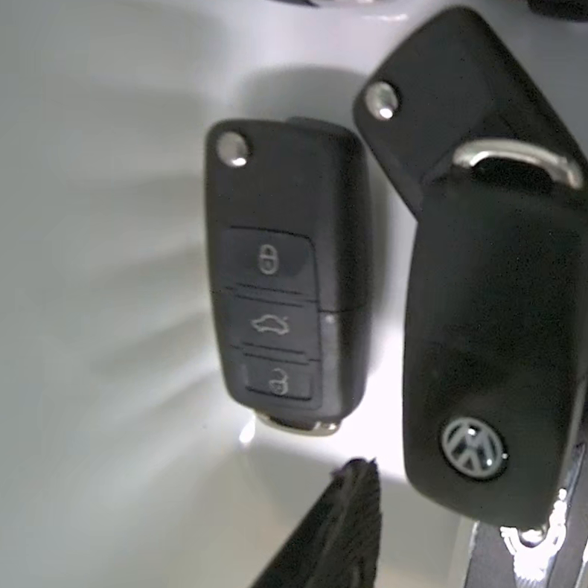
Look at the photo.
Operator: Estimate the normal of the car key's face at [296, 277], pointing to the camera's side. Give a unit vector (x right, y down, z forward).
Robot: x=-0.40, y=0.31, z=-0.86
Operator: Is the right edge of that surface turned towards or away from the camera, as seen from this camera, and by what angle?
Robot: 25 deg towards
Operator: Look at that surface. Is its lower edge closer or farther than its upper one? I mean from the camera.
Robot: farther
